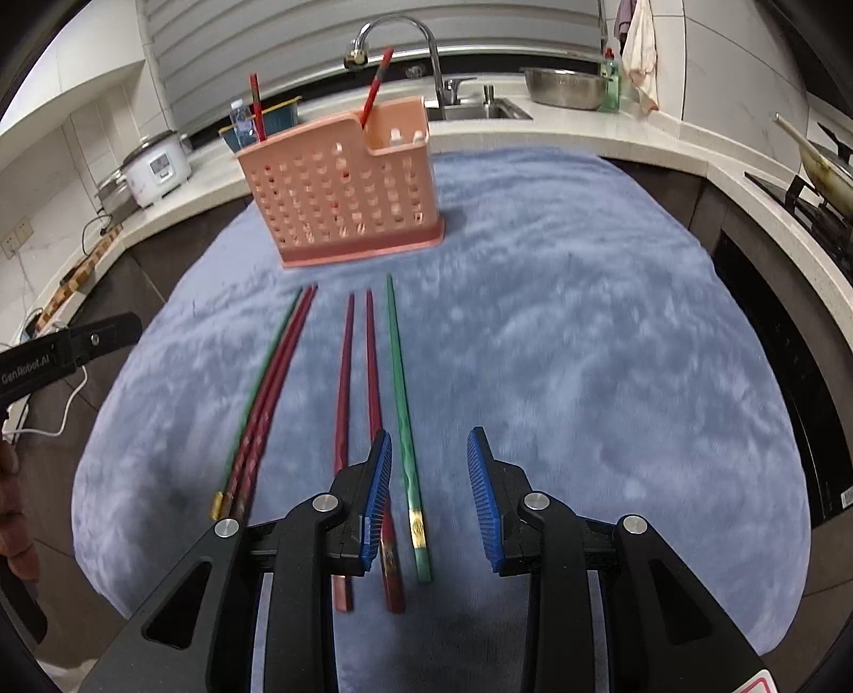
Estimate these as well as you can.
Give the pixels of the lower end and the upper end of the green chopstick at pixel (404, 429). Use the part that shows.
(426, 582) and (388, 274)
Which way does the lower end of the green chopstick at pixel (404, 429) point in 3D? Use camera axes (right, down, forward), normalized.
[0.14, 0.74, -0.66]
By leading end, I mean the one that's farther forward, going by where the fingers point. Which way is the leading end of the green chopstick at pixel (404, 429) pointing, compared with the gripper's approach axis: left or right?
left
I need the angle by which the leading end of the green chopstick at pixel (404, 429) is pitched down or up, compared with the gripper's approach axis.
36° up
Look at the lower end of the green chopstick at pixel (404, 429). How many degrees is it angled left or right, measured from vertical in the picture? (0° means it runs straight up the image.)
7° right
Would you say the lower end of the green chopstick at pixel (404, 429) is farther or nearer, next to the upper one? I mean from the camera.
nearer
